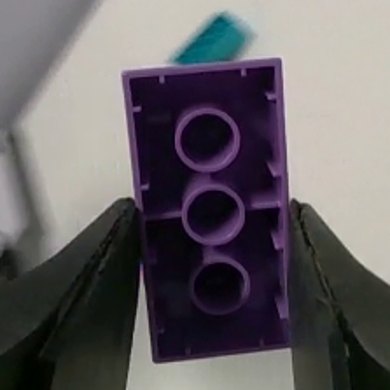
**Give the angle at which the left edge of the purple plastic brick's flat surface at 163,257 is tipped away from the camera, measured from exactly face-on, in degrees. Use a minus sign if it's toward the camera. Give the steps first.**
Normal (right, down, forward): (0.06, 0.21, -0.98)
Result: -1

